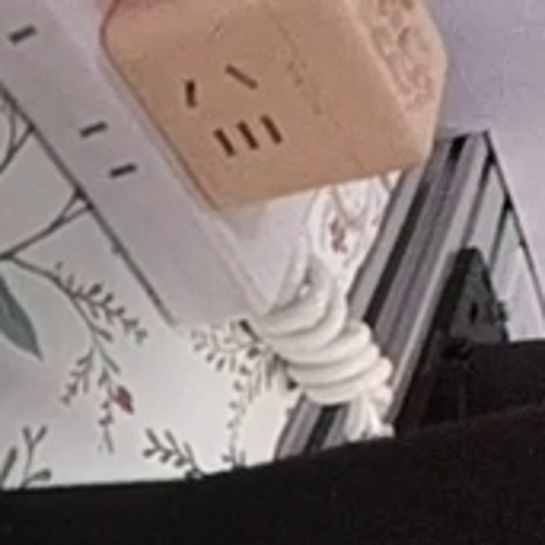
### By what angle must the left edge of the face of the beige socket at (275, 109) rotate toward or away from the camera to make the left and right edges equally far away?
turn it 15° toward the camera

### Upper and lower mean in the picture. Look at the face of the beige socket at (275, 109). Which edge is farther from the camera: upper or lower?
lower

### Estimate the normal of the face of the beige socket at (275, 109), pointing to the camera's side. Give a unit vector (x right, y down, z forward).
[-0.25, 0.59, -0.77]

